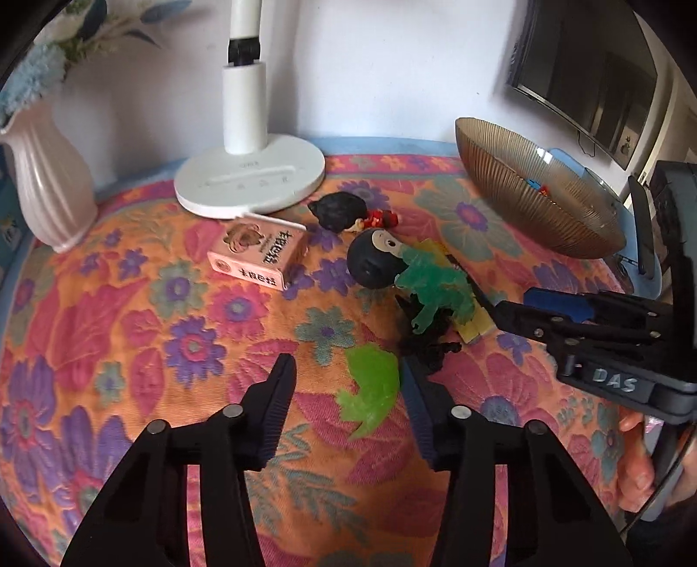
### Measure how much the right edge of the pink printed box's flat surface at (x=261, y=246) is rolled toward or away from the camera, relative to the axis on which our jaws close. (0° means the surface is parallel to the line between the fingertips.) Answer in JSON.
{"direction": "away", "degrees": 6}

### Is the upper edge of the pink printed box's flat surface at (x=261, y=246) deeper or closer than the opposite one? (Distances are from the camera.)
deeper

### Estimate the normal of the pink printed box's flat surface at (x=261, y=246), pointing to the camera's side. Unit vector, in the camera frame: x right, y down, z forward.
x=0.13, y=-0.60, z=-0.78

